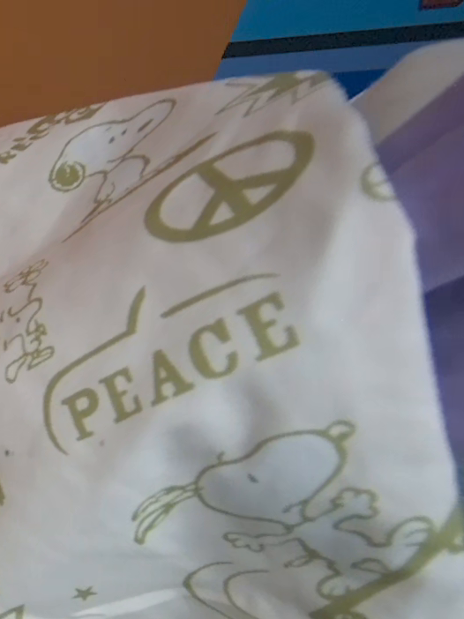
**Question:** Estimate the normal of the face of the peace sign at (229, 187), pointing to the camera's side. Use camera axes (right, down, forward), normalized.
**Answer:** [-0.28, -0.49, -0.82]

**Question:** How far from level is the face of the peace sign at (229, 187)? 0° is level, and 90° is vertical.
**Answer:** 45 deg.

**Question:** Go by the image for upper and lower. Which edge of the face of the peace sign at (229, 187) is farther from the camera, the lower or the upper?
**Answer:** Upper.

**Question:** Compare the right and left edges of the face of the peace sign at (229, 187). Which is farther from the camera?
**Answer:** Left.

